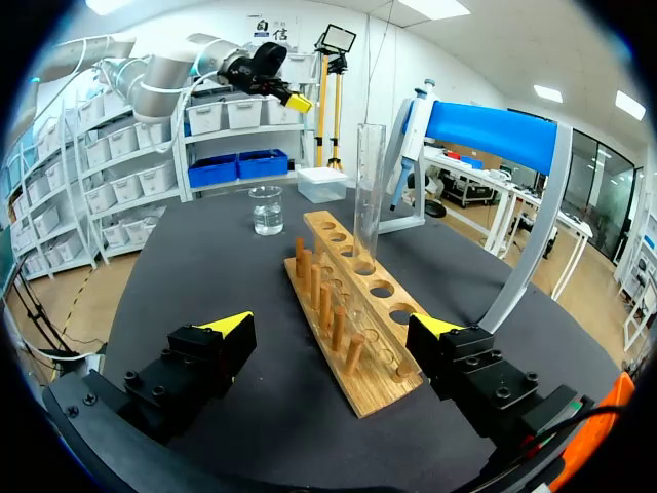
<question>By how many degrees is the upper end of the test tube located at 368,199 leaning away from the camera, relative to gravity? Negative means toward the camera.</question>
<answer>-2</answer>
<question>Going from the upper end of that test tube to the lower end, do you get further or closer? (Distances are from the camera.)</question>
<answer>further</answer>
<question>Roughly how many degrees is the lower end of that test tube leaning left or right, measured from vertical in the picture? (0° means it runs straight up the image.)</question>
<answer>3° left</answer>
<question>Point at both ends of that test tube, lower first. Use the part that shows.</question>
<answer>362,274 and 372,124</answer>
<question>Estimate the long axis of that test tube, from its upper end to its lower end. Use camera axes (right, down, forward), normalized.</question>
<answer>[0.02, 0.83, 0.56]</answer>
